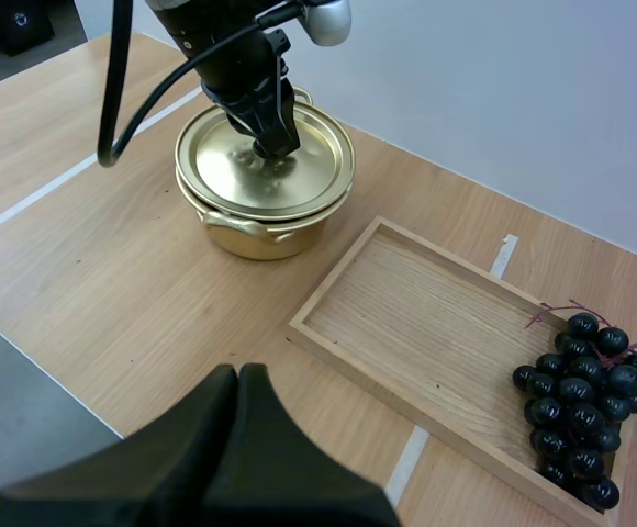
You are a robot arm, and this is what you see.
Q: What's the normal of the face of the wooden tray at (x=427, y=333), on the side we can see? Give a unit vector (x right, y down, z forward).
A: (0.11, -0.60, -0.79)
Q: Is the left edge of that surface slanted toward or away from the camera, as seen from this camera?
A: toward
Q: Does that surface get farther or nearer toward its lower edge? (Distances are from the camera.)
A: nearer
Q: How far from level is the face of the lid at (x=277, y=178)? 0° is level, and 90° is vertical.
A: 2°
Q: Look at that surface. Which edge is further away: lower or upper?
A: upper
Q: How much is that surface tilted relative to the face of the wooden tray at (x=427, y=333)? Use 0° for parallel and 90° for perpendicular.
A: 2°
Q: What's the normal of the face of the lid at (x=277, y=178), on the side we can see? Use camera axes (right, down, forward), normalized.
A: (0.14, -0.59, -0.80)
